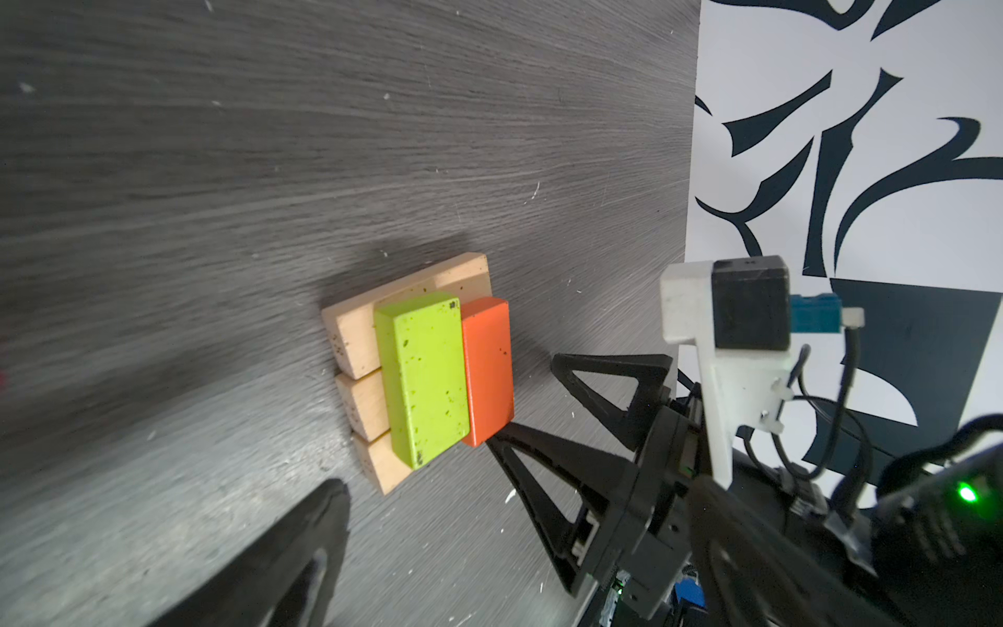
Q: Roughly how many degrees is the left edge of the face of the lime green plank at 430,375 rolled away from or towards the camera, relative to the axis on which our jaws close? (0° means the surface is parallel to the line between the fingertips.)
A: Towards the camera by 48°
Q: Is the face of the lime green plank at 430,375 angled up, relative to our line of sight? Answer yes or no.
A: No
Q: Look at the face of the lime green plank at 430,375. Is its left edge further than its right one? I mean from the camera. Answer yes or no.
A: No
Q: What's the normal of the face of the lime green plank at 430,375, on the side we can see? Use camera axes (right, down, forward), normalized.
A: (0.73, 0.18, -0.66)
